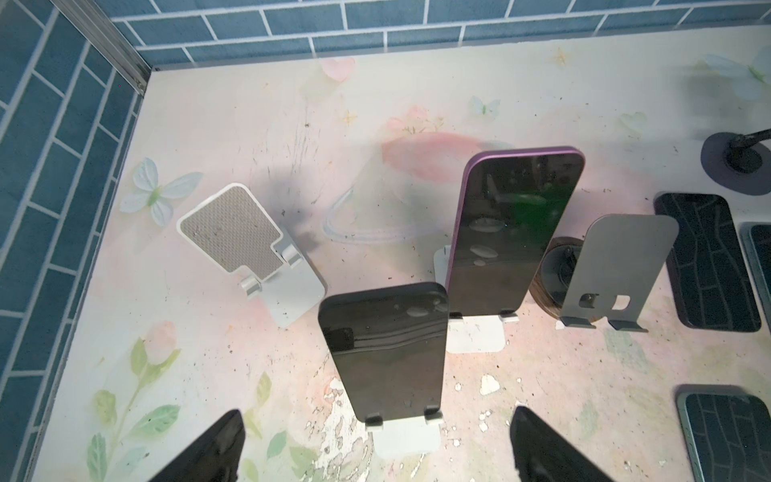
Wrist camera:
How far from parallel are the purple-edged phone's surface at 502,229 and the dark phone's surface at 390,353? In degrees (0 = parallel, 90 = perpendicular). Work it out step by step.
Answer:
Normal (right, down, forward): x=0.02, y=0.63, z=-0.77
Other normal: x=0.10, y=0.61, z=-0.78
Result: 5 degrees
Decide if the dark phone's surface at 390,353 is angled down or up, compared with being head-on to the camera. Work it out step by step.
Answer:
Normal (right, down, forward): x=0.10, y=0.61, z=-0.78
Result: down
